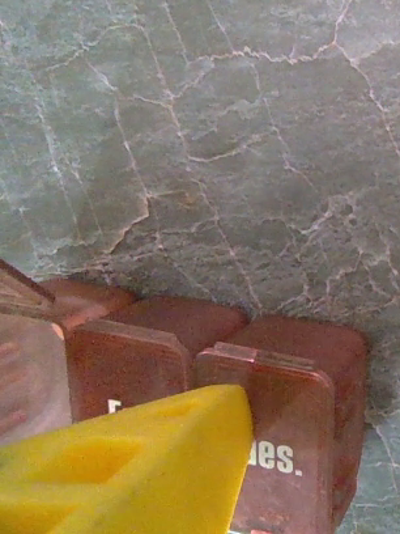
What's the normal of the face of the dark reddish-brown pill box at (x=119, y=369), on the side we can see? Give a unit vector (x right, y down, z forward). (-0.59, 0.24, -0.77)
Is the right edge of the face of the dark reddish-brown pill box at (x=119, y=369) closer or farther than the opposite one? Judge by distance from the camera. Closer.
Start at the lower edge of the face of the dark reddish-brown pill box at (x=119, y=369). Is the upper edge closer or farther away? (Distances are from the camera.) Closer.
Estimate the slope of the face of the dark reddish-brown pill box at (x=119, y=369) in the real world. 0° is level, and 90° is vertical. 2°.
